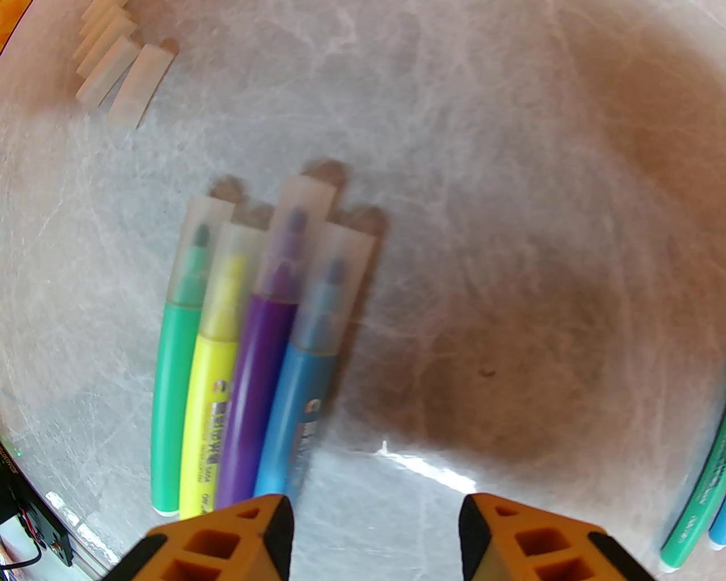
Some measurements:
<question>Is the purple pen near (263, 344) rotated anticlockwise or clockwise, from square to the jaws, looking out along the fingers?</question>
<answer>Clockwise</answer>
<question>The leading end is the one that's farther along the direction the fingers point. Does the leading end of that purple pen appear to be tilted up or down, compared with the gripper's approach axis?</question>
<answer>Up</answer>
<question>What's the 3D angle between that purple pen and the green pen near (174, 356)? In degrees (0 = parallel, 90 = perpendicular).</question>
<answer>1°</answer>
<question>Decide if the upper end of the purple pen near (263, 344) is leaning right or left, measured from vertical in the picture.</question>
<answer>Right</answer>
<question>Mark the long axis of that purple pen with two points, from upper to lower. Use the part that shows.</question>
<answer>(311, 177) and (230, 511)</answer>
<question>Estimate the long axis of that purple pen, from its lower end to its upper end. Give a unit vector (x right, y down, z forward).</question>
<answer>[0.29, -0.96, -0.06]</answer>
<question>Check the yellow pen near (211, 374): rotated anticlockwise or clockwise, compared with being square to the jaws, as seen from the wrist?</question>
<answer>Clockwise</answer>
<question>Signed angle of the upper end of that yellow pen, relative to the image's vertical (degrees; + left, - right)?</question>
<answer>-10</answer>
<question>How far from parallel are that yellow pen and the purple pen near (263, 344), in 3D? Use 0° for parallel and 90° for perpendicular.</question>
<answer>3°</answer>
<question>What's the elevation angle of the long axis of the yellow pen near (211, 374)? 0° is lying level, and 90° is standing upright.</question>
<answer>1°</answer>
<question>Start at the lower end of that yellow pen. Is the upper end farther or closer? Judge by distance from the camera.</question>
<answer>Closer</answer>
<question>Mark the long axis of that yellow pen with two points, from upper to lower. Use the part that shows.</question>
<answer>(246, 226) and (194, 521)</answer>
